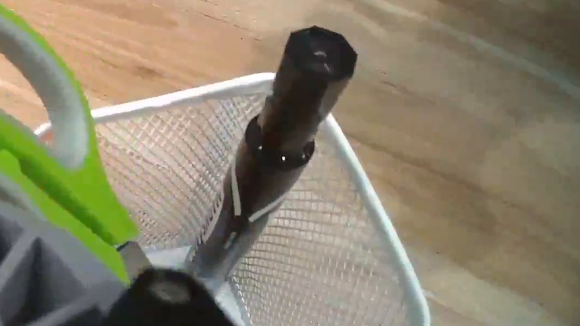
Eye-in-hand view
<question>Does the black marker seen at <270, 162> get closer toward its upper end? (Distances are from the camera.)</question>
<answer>Yes</answer>
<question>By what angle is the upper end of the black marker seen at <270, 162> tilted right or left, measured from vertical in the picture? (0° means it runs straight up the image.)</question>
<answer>27 degrees right</answer>
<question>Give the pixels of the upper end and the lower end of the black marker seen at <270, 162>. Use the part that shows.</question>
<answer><332, 31> and <202, 286></answer>
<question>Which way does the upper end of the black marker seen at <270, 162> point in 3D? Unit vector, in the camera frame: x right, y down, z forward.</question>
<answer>(0.27, -0.50, -0.82)</answer>
